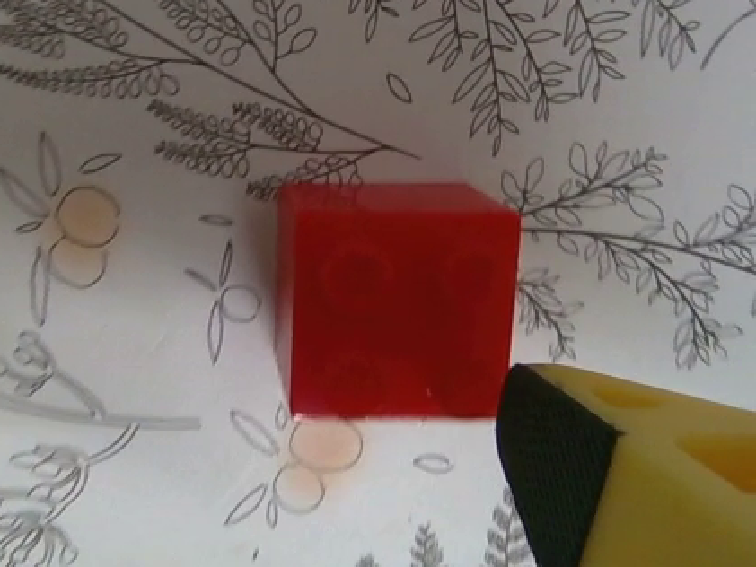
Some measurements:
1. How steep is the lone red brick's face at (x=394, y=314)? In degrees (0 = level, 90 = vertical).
1°
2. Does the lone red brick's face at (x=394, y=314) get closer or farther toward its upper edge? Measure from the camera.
Closer
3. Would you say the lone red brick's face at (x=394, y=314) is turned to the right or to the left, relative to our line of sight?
To the right
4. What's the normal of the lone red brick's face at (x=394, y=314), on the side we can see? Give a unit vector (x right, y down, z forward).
(0.24, 0.34, -0.91)
